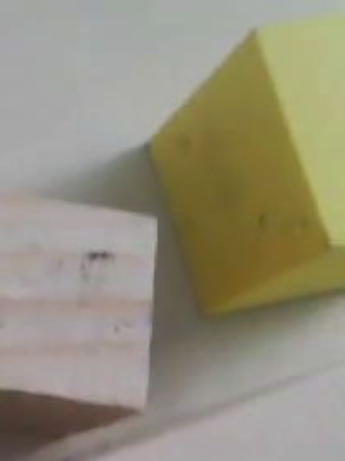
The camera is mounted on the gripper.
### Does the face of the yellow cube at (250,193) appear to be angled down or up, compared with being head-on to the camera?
down

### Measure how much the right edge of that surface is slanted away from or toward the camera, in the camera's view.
toward the camera by 55 degrees

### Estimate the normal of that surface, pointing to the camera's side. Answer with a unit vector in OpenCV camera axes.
x=-0.84, y=0.20, z=-0.50

